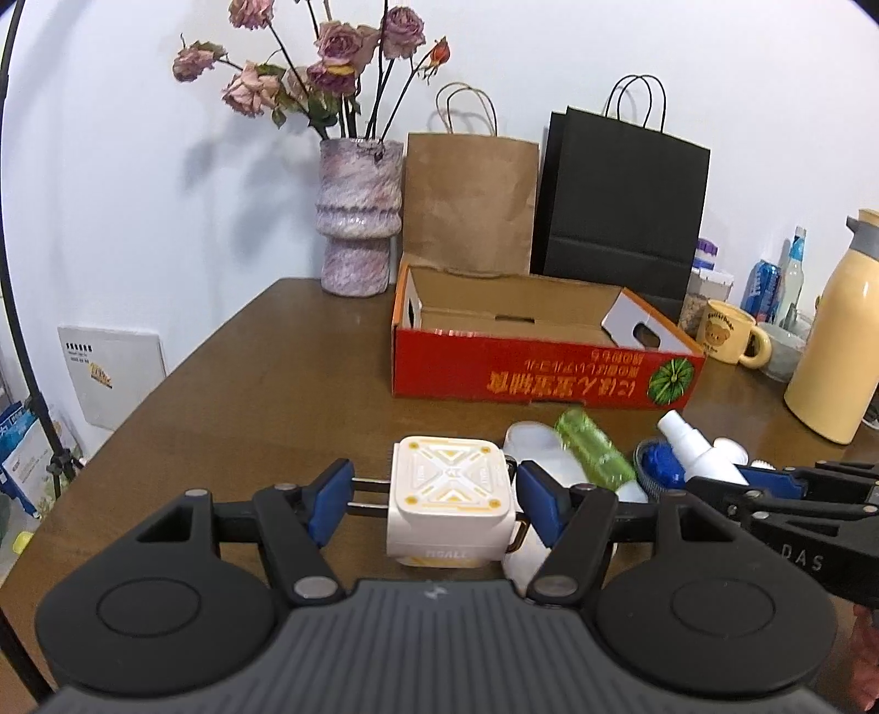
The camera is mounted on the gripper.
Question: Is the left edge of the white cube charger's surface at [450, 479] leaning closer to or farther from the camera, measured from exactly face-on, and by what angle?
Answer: closer to the camera by 5 degrees

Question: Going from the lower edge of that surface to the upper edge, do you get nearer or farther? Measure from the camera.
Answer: farther

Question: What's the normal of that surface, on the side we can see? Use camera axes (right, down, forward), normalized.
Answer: x=0.05, y=-0.87, z=-0.49

